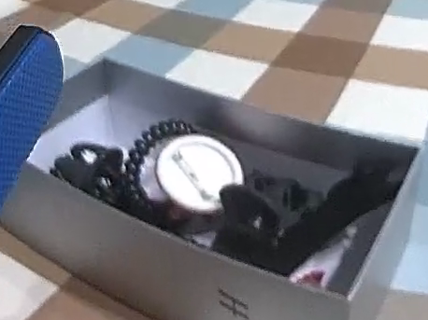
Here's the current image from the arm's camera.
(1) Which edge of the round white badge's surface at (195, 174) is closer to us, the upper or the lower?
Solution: Lower
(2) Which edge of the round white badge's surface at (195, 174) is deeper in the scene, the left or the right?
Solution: Right
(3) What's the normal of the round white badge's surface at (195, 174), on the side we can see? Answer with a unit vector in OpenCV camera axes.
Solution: x=0.21, y=-0.48, z=-0.85
